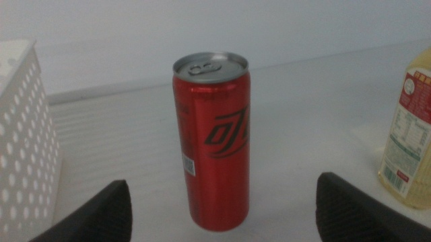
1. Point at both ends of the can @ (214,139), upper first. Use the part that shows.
(208,51) and (220,231)
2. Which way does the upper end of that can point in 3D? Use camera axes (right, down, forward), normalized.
[-0.05, -0.84, -0.54]
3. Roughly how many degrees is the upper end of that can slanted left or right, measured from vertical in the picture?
Left by 4°
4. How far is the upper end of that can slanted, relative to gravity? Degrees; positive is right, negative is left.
0
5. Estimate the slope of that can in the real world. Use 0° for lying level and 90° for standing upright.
88°
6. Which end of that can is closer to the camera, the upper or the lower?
Upper
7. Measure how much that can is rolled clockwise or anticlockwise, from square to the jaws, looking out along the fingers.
Anticlockwise by 1°
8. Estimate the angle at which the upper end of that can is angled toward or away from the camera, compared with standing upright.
Toward by 2°
